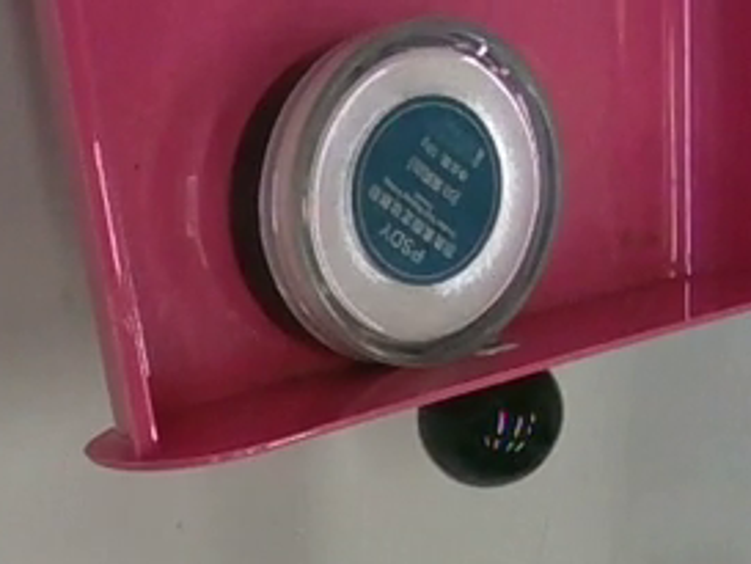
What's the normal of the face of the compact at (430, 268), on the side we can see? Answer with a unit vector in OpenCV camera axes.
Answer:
x=0.52, y=-0.16, z=-0.84
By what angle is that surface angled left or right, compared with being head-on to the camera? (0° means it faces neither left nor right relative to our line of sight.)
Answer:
right by 34°
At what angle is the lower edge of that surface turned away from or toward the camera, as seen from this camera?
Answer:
toward by 11°
